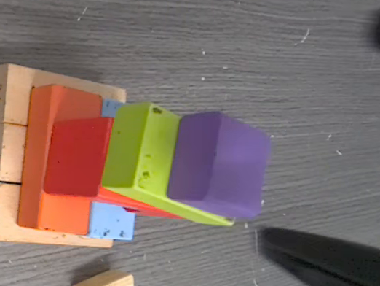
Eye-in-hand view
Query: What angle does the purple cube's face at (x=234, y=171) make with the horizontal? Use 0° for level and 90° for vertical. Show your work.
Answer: Normal (right, down, forward): (0.82, -0.01, -0.57)
Up: (0.83, -0.02, -0.56)
Result: 1 deg
